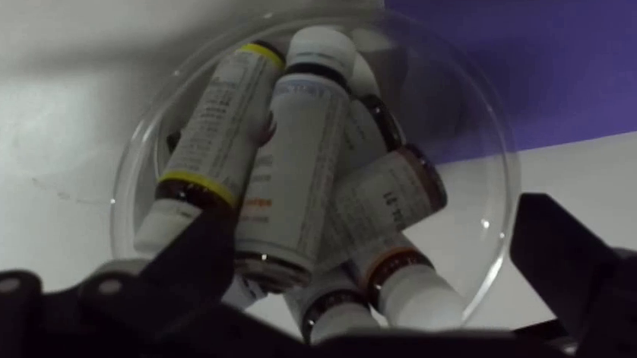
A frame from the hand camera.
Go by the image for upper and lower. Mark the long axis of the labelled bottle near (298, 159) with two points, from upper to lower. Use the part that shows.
(329, 28) and (267, 291)
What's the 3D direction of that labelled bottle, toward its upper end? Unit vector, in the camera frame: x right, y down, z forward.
x=0.19, y=-0.88, z=0.43
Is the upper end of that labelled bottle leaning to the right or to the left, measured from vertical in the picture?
right
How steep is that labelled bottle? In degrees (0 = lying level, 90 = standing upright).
39°
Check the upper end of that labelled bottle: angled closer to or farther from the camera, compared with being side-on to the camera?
farther
